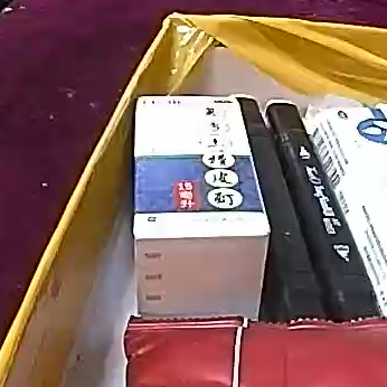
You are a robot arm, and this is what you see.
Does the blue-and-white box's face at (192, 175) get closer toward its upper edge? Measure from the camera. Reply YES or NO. NO
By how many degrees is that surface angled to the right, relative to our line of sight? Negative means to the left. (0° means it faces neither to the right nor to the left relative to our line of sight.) -1
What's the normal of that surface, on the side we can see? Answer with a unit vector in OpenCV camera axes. [-0.01, -0.82, -0.57]
